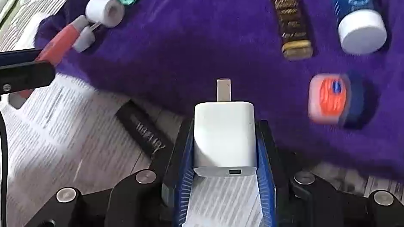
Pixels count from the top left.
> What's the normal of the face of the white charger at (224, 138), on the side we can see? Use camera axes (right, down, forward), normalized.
[-0.18, -0.31, -0.94]
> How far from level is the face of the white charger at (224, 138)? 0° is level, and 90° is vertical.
7°
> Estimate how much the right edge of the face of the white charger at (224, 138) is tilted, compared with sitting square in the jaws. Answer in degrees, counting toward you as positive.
6
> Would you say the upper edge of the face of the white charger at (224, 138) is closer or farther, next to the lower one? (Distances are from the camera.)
farther
